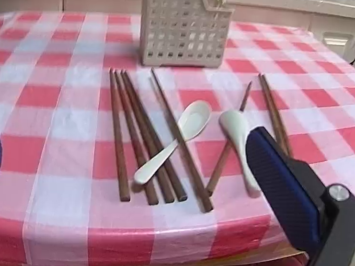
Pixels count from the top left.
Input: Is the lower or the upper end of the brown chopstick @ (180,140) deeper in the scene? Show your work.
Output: Ends: upper (150,69); lower (209,211)
Axis, lower to upper (right, down, forward): (-0.26, -0.63, 0.73)
Result: the upper end
